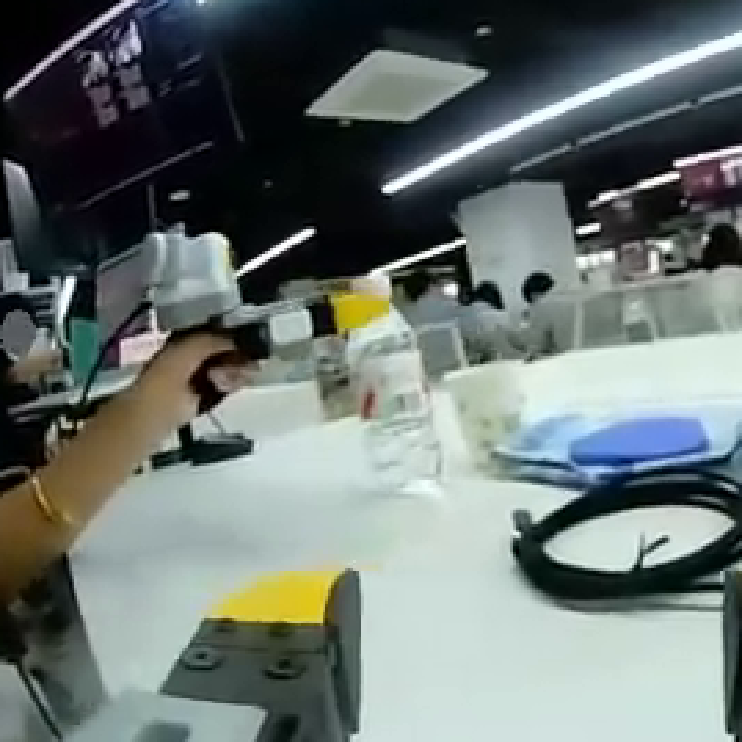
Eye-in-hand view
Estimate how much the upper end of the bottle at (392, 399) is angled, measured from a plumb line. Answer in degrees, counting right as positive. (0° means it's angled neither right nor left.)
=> -1
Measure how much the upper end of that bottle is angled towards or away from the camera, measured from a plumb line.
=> Away by 3°
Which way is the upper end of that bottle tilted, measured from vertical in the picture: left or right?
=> Left
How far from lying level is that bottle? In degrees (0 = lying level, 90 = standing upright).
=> 87°
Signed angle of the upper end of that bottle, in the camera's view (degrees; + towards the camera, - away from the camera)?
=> 3
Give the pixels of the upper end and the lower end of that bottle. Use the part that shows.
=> (372, 307) and (415, 489)
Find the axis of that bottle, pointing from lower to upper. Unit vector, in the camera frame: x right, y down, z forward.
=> (-0.22, -0.98, 0.01)
